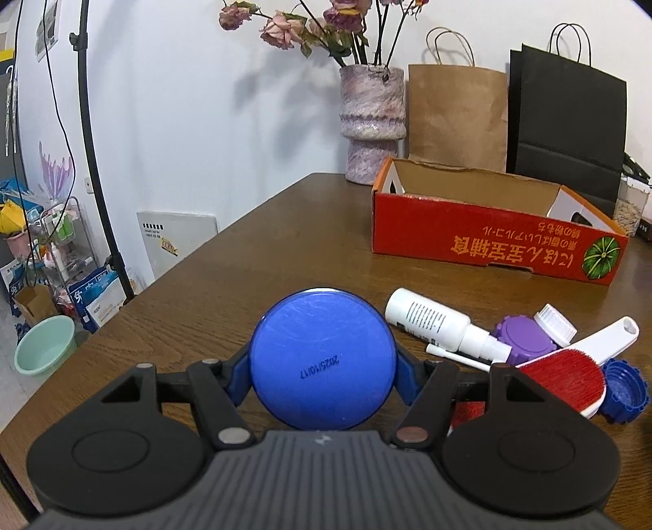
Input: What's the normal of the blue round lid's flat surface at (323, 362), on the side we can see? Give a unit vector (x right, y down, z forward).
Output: x=-0.01, y=-0.18, z=-0.98
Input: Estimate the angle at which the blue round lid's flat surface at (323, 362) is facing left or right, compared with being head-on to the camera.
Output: left by 1 deg
